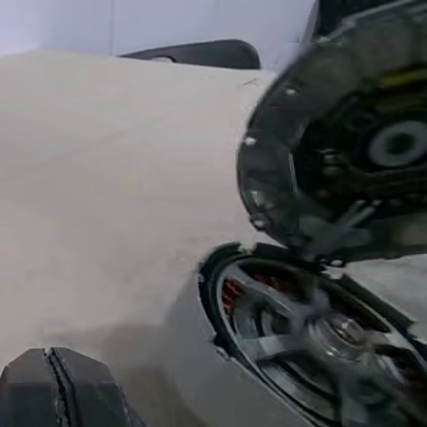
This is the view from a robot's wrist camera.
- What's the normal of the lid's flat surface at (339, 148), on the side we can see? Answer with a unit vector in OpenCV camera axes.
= x=-0.17, y=0.43, z=-0.89
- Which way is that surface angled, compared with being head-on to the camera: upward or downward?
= Down
